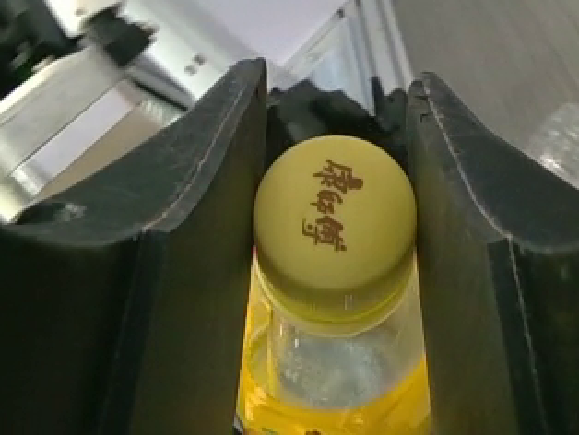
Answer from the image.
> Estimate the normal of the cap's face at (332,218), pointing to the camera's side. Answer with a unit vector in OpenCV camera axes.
(-0.07, -0.43, -0.90)
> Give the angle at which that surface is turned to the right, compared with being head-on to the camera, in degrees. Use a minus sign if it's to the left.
-2
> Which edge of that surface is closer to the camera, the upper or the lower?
lower
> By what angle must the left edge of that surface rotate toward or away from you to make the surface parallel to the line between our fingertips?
turn it toward me by 1 deg
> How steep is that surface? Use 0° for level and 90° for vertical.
48 deg
